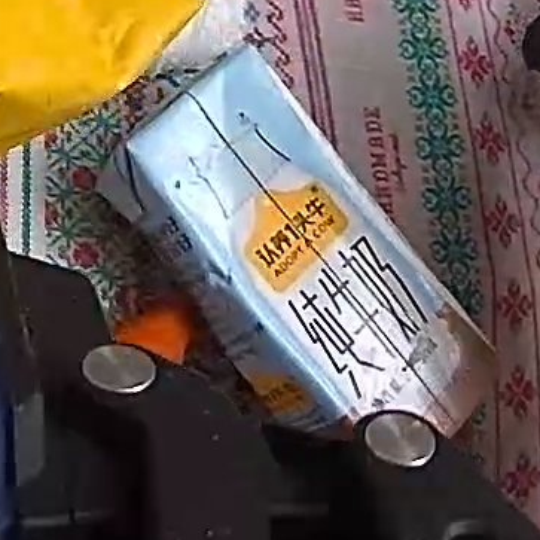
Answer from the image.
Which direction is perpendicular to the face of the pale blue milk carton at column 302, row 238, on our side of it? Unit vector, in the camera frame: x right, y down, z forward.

(0.39, -0.17, -0.91)

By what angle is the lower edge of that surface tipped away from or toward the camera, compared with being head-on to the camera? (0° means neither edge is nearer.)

13 deg toward

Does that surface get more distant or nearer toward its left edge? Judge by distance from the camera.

Nearer

